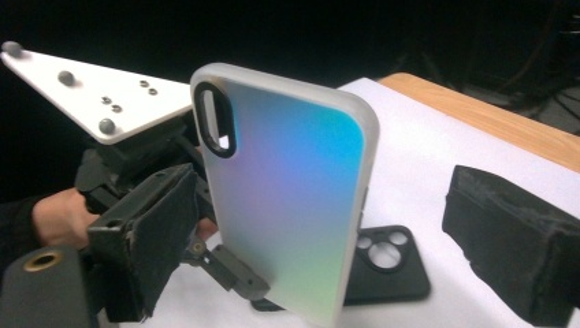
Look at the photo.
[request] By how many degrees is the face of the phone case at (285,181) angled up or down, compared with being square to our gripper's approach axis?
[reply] 18 degrees down.
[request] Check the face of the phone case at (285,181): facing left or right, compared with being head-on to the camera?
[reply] Left.
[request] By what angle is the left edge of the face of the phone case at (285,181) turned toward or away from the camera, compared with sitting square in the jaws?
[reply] 27 degrees away from the camera.
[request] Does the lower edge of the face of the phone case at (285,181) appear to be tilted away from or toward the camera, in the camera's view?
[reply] Away from the camera.
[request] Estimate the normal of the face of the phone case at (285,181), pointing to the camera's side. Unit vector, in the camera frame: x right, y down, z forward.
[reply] (-0.45, 0.53, -0.72)
